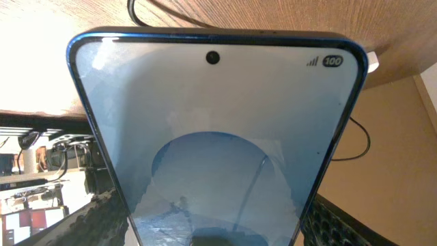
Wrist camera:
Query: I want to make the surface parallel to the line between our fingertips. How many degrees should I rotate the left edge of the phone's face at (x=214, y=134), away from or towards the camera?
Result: turn it towards the camera by 3 deg
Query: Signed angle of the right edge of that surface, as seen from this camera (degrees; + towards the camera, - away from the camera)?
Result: 5
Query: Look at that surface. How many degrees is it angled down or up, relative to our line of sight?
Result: down by 35 deg
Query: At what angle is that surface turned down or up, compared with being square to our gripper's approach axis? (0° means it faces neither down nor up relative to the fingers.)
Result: down by 6 deg
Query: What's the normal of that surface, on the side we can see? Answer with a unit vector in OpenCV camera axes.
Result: x=-0.05, y=0.53, z=-0.84
